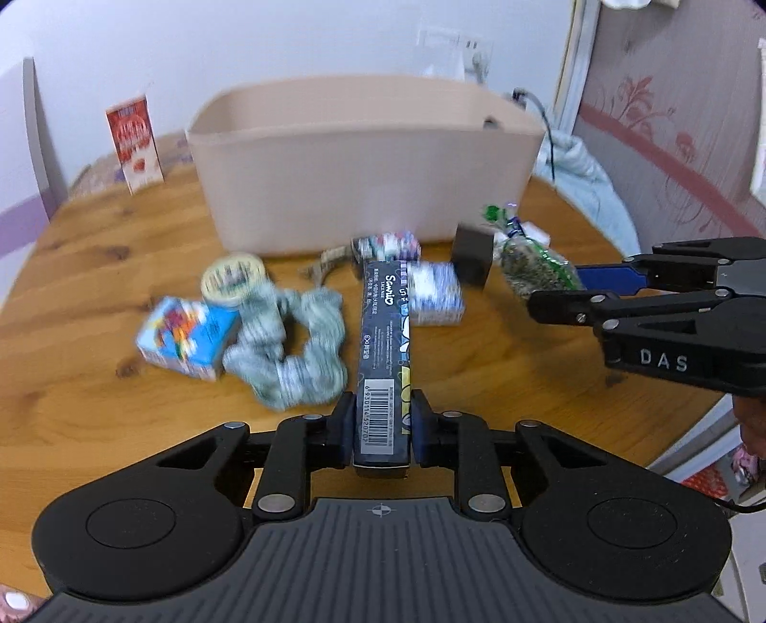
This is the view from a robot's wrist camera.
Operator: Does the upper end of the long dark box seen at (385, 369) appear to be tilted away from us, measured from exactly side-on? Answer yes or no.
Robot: Yes
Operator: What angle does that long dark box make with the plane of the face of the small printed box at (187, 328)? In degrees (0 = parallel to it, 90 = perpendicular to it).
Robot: 4°
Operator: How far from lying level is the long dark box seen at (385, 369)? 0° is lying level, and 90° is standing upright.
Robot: 4°
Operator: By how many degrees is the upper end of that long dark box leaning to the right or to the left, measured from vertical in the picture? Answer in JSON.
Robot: {"direction": "right", "degrees": 2}
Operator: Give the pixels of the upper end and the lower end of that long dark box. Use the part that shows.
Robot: (387, 260) and (381, 477)
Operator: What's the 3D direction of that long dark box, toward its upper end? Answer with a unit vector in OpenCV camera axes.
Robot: (0.03, -0.79, 0.61)
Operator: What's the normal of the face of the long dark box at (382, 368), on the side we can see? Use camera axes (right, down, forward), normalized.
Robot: (-0.03, -0.61, -0.79)
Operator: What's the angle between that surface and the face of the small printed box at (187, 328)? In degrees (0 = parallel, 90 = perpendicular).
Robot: 8°
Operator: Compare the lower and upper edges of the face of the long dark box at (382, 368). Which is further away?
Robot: The upper edge
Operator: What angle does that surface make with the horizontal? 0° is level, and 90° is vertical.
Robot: 6°
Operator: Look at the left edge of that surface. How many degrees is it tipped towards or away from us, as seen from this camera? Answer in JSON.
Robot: {"direction": "away", "degrees": 2}
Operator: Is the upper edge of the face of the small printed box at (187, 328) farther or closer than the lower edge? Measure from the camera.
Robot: Farther
